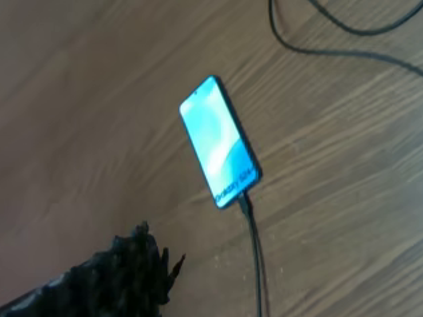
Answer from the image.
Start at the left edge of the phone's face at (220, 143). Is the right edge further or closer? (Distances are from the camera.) Closer.
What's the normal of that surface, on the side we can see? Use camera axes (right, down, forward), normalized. (-0.75, -0.05, -0.66)
